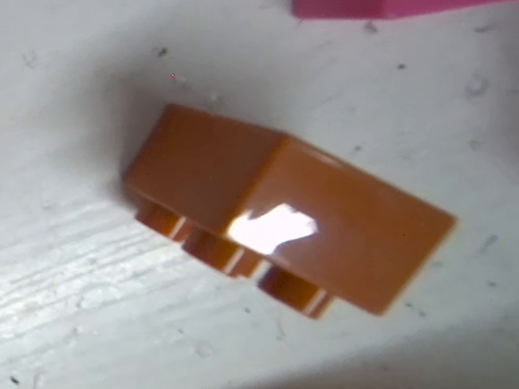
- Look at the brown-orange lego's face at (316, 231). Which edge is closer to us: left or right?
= the left edge
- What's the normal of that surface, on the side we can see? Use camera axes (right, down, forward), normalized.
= x=0.58, y=0.26, z=-0.77
